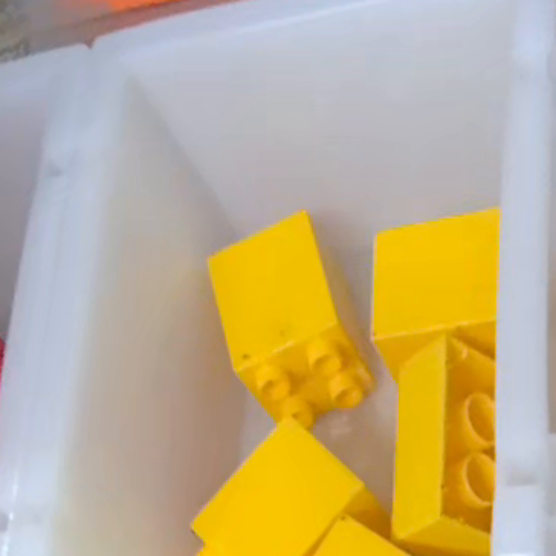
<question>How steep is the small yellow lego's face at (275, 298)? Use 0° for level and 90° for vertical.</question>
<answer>1°</answer>
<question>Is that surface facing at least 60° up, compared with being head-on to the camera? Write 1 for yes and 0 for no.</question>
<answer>0</answer>
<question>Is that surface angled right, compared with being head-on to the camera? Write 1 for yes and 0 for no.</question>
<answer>0</answer>
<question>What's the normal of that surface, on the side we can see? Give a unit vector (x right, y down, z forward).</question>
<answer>(-0.40, -0.55, -0.73)</answer>
